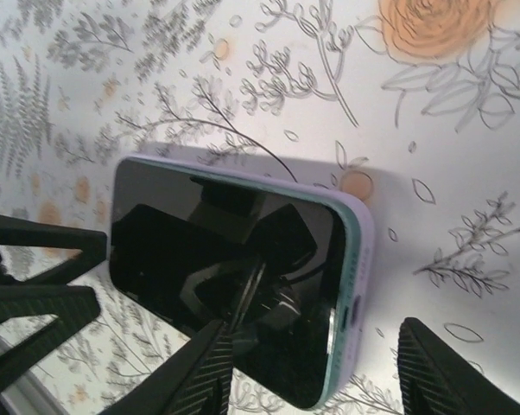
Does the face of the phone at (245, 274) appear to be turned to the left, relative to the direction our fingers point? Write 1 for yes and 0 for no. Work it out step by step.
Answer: Normal (right, down, forward): [-0.70, 0.04, -0.71]
Fingers: [0.15, -0.42, 0.89]
Result: 1
